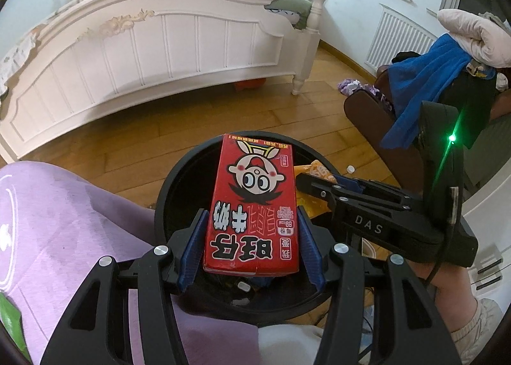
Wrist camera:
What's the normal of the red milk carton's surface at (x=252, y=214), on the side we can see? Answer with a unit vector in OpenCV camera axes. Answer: (0.16, -0.46, -0.87)
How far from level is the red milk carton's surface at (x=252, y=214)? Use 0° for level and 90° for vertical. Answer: 3°.
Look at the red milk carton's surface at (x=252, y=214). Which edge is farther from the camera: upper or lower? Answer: Upper.
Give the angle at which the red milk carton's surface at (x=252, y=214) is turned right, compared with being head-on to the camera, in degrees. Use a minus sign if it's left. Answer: 9
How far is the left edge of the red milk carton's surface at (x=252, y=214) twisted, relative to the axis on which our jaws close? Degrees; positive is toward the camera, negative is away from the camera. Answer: 7
